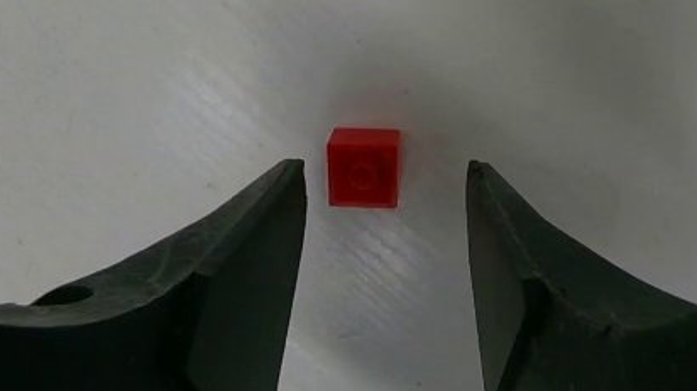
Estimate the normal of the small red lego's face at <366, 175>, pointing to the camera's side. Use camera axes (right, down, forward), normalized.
(-0.22, 0.51, -0.83)
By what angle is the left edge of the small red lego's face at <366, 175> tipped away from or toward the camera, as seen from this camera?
13° away
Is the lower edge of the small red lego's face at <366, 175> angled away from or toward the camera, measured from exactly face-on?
Away
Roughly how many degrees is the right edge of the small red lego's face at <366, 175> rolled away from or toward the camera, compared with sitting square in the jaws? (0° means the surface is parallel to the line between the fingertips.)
8° toward
